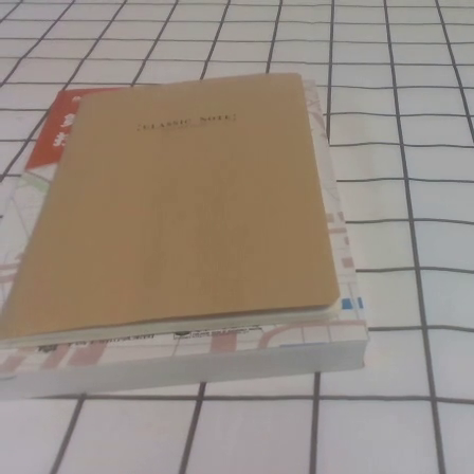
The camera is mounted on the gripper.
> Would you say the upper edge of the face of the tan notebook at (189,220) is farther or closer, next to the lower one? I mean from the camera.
Farther
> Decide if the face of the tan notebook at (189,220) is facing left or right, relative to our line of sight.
Left
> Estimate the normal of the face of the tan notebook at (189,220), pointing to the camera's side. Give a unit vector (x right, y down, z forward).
x=-0.14, y=-0.75, z=-0.64
